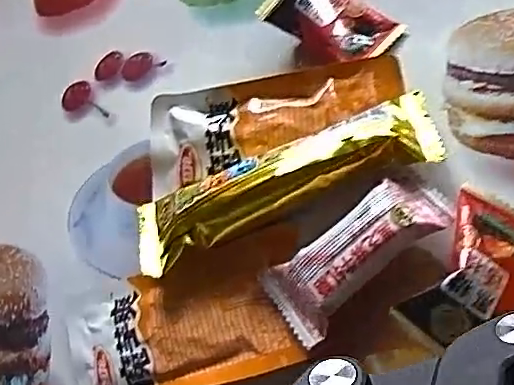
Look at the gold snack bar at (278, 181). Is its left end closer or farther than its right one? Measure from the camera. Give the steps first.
Ends: left (131, 248); right (430, 114)
Axis, right to left (right, down, forward): x=-0.89, y=0.39, z=0.22
Result: farther
